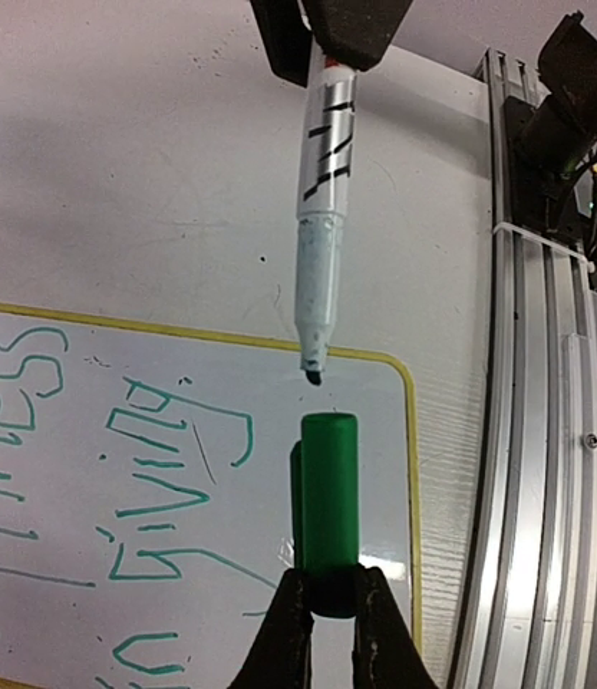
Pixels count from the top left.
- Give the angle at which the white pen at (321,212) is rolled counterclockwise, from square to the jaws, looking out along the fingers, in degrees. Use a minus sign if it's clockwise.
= -4
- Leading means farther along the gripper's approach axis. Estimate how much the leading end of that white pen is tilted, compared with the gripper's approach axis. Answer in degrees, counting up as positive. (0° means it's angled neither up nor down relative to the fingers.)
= 65
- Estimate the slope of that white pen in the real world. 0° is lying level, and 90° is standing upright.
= 28 degrees
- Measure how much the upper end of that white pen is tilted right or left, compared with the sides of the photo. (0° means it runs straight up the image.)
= 4 degrees right
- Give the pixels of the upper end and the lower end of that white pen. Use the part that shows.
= (334,42) and (311,383)
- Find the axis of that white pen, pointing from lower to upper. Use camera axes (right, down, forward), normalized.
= x=0.06, y=-1.00, z=-0.03
